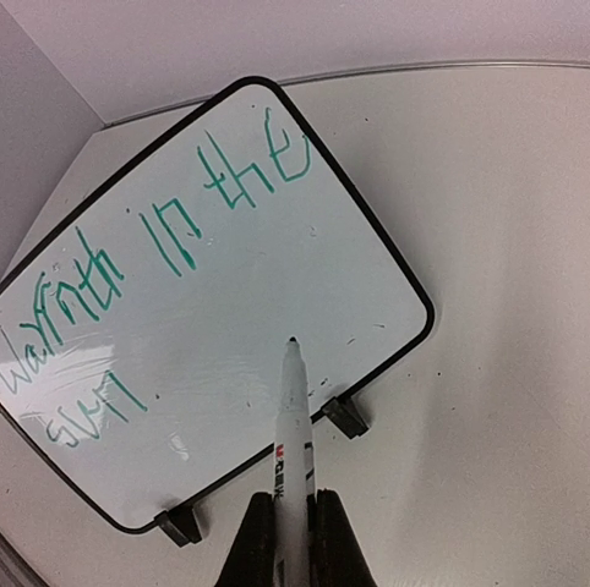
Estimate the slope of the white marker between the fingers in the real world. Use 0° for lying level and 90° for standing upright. 25 degrees.
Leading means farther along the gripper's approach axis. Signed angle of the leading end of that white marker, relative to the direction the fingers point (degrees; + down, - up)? -5
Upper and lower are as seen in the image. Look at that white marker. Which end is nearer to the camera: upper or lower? The lower end.
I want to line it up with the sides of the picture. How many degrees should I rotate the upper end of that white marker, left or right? Turn it left by 1 degree.
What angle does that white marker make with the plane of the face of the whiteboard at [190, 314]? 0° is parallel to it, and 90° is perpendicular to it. 68 degrees.
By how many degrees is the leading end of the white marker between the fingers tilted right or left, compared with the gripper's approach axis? Right by 1 degree.
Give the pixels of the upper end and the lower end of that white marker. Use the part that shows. [295, 338] and [291, 586]
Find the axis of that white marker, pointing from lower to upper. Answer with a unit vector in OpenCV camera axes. x=0.01, y=-0.52, z=0.85
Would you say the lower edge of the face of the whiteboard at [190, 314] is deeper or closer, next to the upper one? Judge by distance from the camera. Deeper.
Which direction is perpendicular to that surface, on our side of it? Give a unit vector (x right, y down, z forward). x=0.13, y=0.19, z=-0.97
